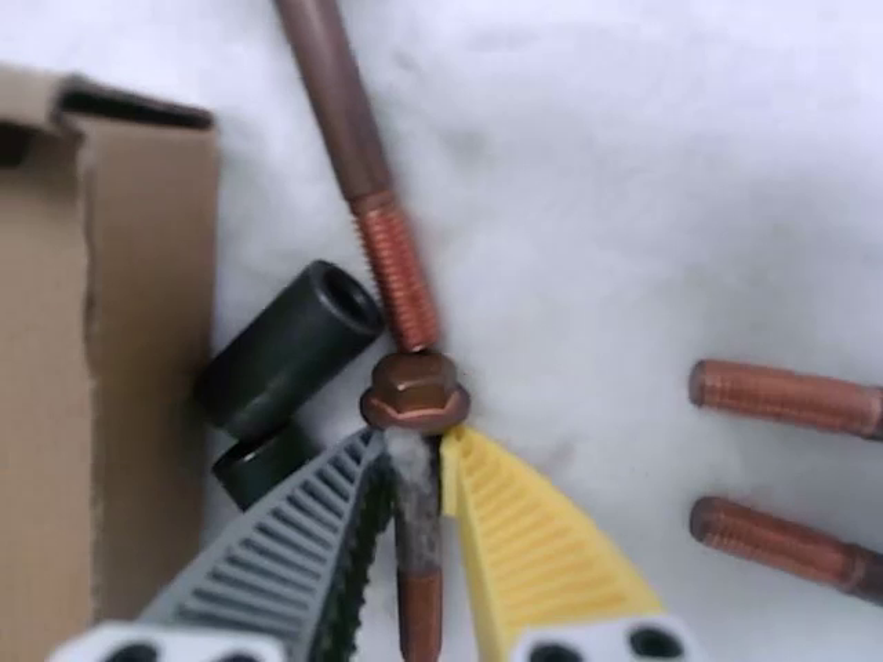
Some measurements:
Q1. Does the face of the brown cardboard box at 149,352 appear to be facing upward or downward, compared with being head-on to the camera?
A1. downward

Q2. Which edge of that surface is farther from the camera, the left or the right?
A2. the right edge

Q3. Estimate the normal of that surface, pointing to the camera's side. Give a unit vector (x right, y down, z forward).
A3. [0.99, 0.15, -0.06]

